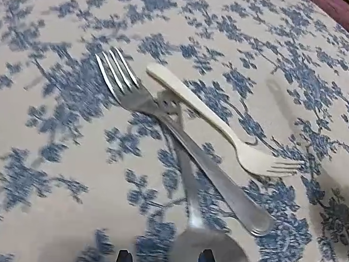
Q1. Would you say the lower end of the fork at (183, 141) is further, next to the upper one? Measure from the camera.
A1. no

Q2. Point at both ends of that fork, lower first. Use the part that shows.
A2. (269, 231) and (94, 56)

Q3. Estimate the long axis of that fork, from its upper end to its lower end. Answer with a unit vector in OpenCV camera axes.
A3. x=0.64, y=0.64, z=-0.42

